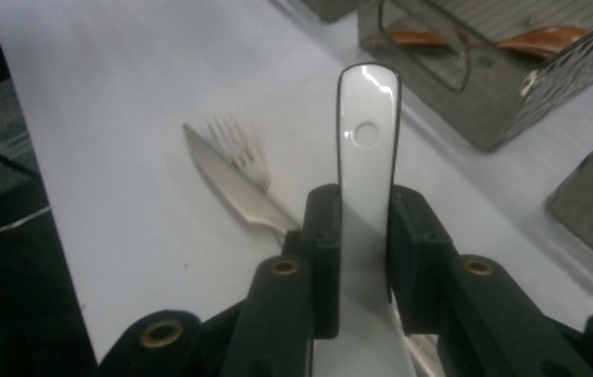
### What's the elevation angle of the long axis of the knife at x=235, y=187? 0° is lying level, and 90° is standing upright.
4 degrees.

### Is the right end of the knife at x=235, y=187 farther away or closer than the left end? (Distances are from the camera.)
Closer.

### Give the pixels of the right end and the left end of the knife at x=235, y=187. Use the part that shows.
x=290, y=238 and x=176, y=132

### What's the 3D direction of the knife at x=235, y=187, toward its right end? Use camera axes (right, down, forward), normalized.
x=0.66, y=0.55, z=-0.51

